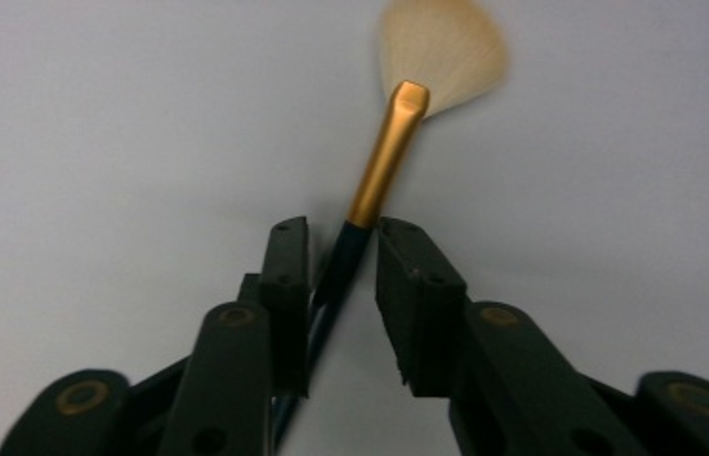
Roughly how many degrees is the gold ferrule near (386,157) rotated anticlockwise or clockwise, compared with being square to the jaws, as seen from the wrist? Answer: clockwise by 20°
